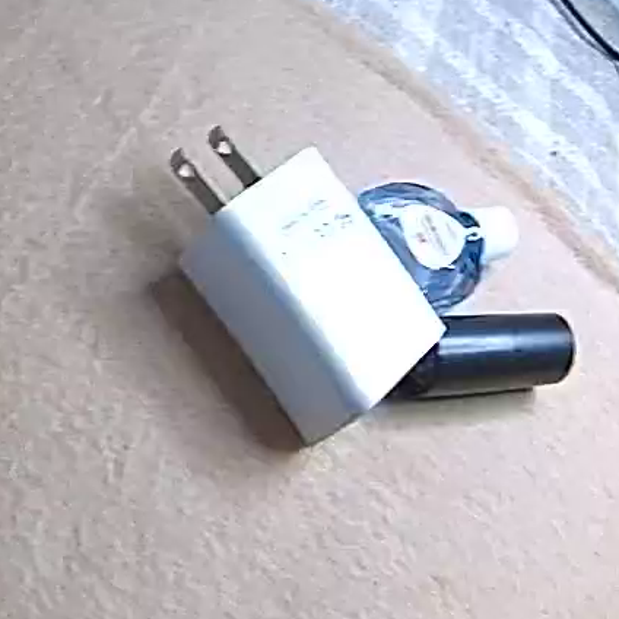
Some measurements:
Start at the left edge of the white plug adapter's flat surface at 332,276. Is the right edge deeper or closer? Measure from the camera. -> Deeper
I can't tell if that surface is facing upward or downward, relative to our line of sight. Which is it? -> Upward
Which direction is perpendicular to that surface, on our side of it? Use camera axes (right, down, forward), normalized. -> [0.49, -0.42, -0.77]
